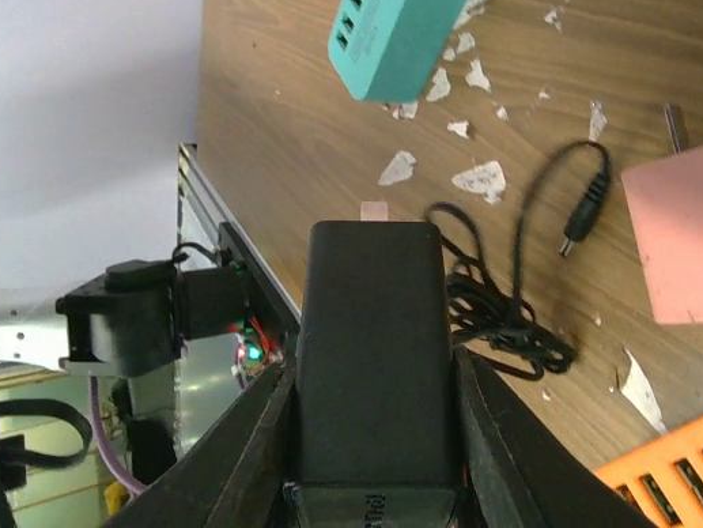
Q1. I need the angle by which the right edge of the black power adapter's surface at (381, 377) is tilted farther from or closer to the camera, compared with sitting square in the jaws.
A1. Closer to the camera by 1 deg.

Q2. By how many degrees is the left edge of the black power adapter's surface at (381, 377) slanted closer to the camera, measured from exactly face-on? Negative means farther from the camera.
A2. -1

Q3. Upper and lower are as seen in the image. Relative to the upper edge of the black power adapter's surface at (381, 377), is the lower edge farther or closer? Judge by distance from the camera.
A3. Closer.

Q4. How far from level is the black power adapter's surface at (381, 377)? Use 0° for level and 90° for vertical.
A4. 67 deg.

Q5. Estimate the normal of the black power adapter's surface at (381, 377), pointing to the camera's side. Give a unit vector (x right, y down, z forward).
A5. (-0.06, -0.54, -0.84)

